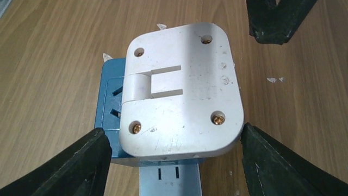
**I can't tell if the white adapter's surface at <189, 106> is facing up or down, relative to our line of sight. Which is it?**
up

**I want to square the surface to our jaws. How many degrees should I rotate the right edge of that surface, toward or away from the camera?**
turn it away from the camera by 12 degrees

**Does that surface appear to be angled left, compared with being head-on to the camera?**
yes

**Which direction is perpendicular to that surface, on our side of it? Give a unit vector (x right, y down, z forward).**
x=-0.22, y=-0.34, z=-0.91

